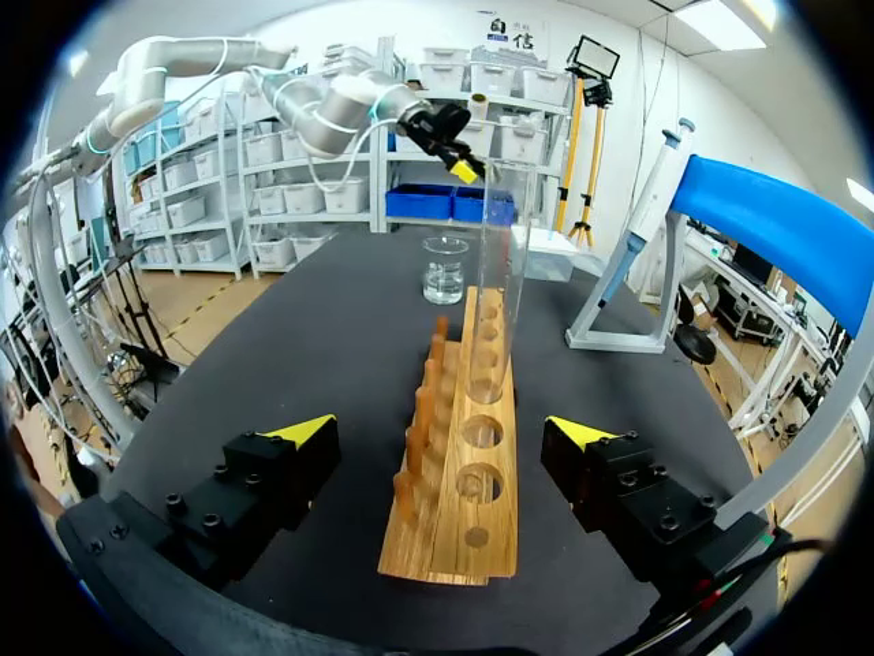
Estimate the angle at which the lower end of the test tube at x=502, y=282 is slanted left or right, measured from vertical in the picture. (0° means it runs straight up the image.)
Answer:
Left by 7 deg.
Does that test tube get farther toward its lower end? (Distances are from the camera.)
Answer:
Yes.
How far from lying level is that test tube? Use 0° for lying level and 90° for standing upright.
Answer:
86 deg.
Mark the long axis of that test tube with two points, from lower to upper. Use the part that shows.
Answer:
x=483, y=403 and x=513, y=161
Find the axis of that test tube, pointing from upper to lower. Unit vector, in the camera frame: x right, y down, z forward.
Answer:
(-0.03, 0.86, 0.52)
